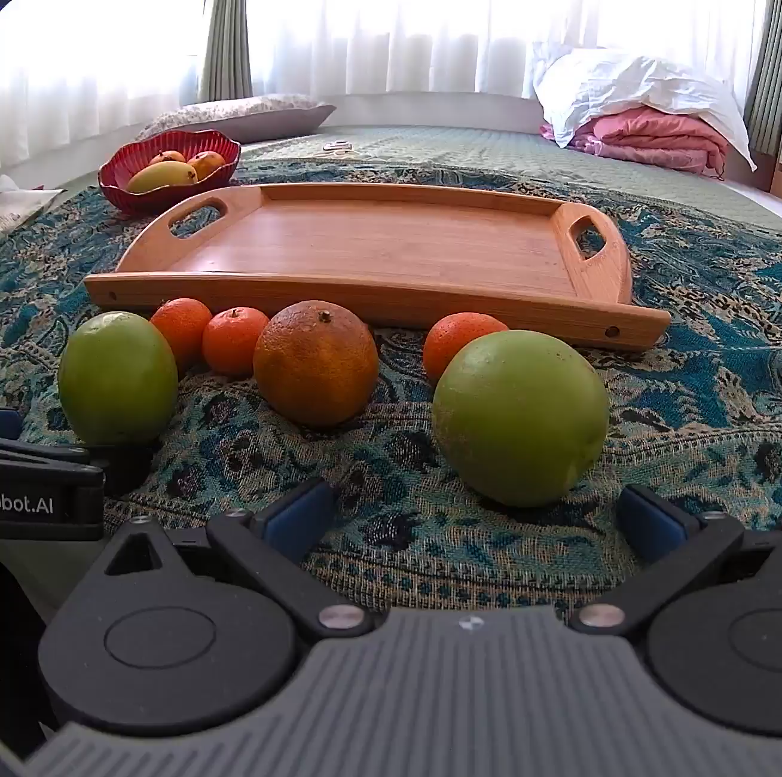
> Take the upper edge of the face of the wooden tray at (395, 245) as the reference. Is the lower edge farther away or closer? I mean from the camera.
Closer
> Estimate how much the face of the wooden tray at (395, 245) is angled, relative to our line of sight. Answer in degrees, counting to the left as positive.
0
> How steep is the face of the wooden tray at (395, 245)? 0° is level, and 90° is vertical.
1°
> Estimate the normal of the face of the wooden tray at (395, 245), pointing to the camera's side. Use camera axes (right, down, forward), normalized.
[-0.03, -0.79, -0.61]
